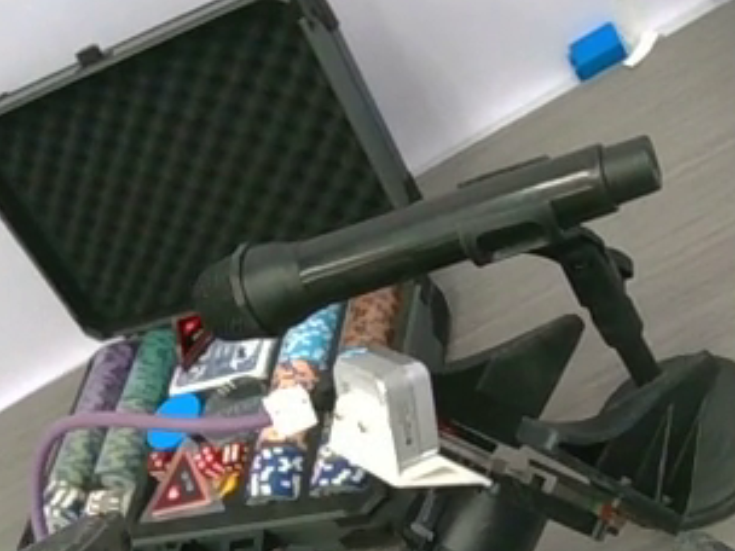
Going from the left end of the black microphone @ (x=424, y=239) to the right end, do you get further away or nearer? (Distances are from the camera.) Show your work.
Ends: right (x=659, y=165); left (x=196, y=311)
Axis, left to right (right, down, forward): x=0.89, y=-0.27, z=-0.37
Result: Nearer

